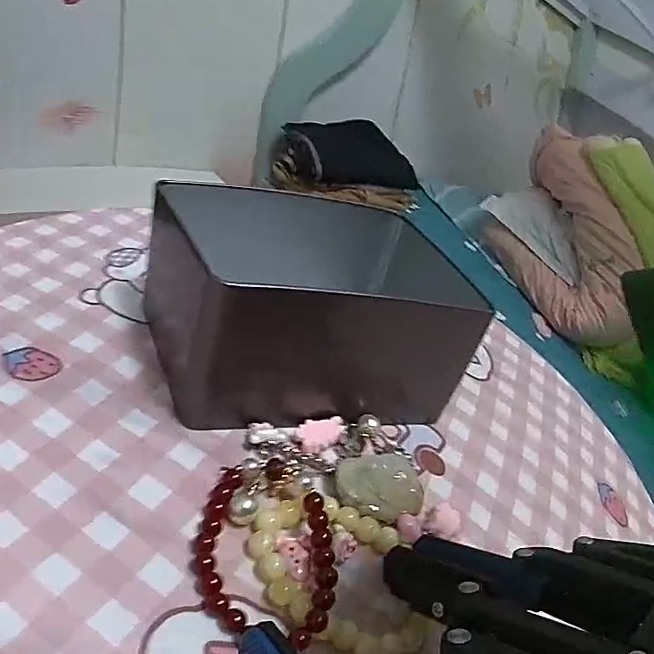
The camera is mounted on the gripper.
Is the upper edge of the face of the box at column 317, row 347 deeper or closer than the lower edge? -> closer
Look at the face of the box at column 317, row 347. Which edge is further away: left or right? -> the right edge
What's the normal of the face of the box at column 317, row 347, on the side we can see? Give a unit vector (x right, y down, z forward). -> [0.41, 0.59, -0.70]
